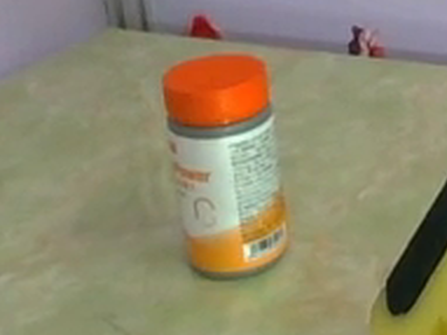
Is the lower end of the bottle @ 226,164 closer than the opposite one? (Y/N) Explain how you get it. Ends: lower 238,276; upper 215,55
Axis, upper to lower (right, down, forward): [0.11, 0.90, 0.42]
Result: N
